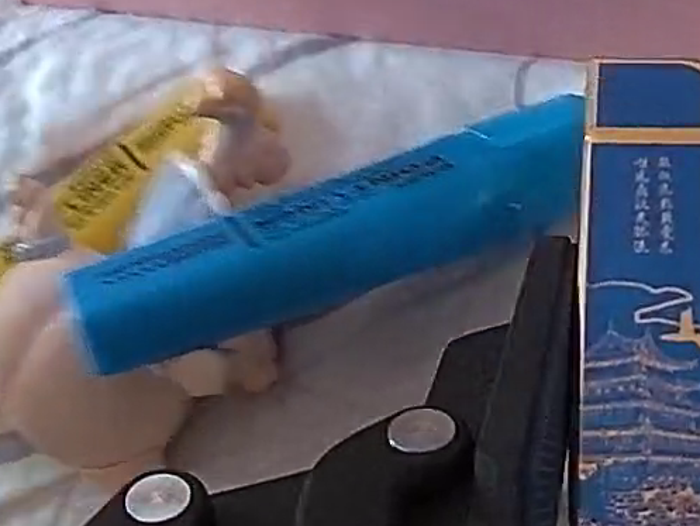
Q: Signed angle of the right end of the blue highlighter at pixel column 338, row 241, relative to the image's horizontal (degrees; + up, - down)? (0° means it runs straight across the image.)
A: 21
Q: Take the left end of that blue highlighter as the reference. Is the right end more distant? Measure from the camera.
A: Yes.
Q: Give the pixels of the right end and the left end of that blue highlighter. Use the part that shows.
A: column 598, row 138 and column 79, row 338
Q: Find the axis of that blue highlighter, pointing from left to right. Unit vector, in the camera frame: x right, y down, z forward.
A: x=0.90, y=-0.37, z=0.25
